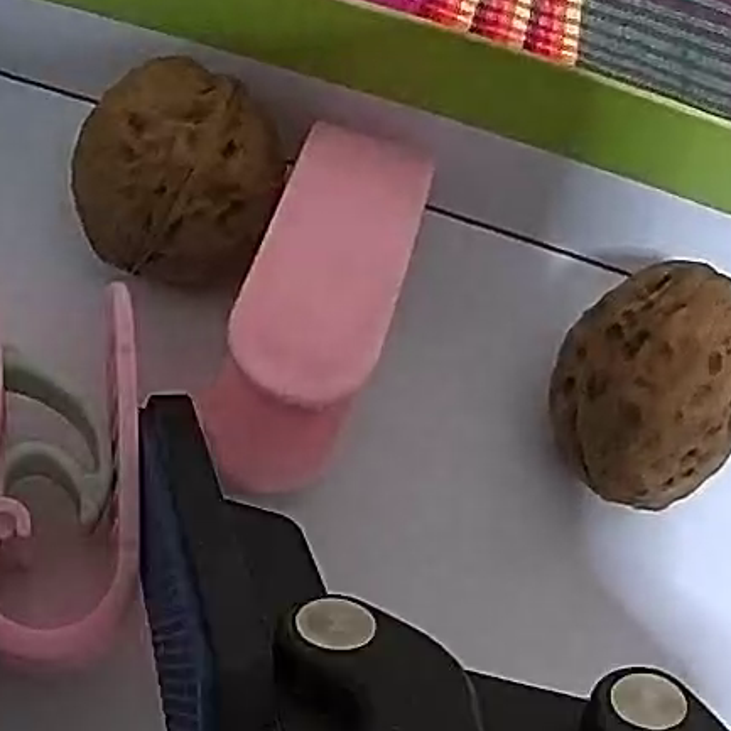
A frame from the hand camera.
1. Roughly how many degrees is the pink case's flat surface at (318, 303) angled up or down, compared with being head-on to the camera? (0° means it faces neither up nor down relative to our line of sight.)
Up by 33°
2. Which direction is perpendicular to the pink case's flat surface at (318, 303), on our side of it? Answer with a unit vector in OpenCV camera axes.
x=0.19, y=-0.48, z=-0.86
